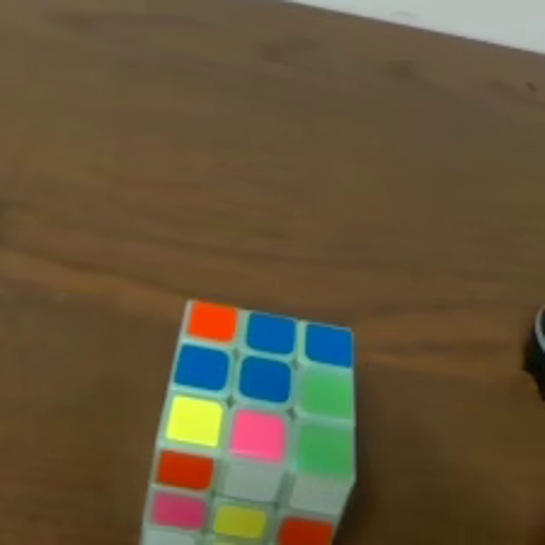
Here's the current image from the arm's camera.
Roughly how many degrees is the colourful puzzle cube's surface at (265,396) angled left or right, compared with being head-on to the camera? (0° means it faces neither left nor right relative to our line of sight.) Right by 12°.
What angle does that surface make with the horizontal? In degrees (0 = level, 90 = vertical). 1°.
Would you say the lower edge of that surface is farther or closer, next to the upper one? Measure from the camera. Closer.
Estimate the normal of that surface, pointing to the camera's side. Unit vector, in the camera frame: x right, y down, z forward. (0.18, -0.72, -0.67)
